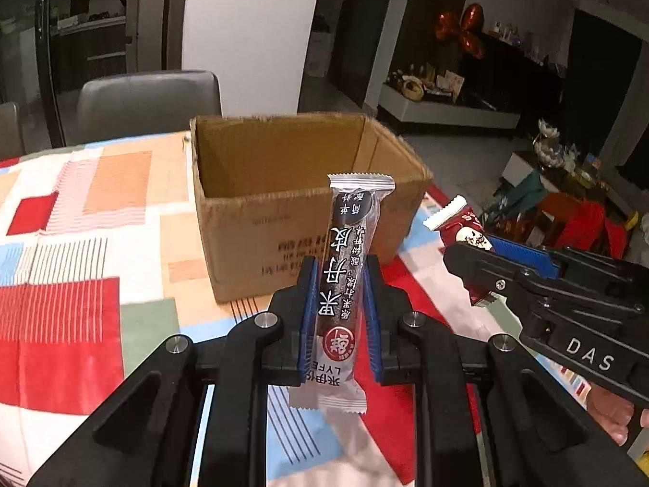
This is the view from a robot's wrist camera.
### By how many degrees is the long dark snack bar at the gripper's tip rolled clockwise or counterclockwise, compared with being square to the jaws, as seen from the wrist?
Clockwise by 10 degrees

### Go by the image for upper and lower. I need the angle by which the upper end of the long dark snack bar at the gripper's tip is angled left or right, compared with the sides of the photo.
Right by 9 degrees

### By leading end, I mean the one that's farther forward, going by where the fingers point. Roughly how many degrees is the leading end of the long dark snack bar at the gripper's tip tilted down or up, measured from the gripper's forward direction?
Up by 55 degrees

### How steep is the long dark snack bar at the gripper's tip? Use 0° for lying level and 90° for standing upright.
34 degrees

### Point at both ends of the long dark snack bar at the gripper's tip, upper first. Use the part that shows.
(359, 171) and (323, 412)

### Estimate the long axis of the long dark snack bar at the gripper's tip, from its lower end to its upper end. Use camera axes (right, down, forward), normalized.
[0.16, -0.98, 0.16]

